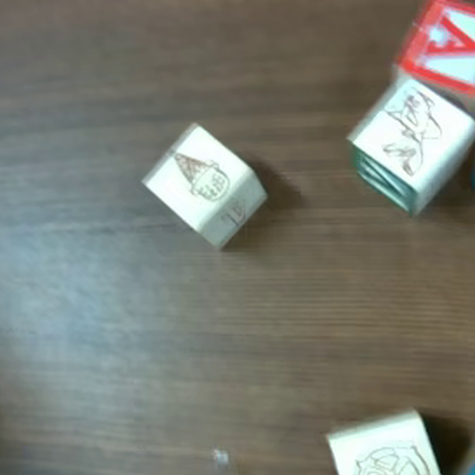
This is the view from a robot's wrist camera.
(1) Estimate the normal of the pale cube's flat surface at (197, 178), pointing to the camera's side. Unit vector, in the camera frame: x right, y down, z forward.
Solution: [-0.23, -0.25, -0.94]
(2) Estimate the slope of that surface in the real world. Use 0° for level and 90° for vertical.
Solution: 0 degrees
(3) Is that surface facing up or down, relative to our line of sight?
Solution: Up
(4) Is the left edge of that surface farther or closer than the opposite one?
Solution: Farther
